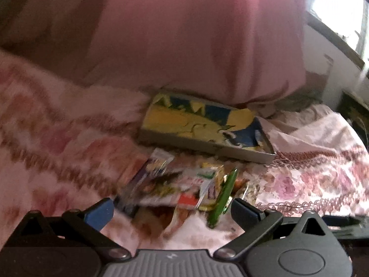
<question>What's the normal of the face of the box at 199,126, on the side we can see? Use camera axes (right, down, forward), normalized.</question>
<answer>[0.22, -0.79, -0.57]</answer>
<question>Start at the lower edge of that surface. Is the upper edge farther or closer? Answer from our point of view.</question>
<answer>farther</answer>
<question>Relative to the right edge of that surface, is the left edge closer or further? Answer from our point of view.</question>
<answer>closer</answer>
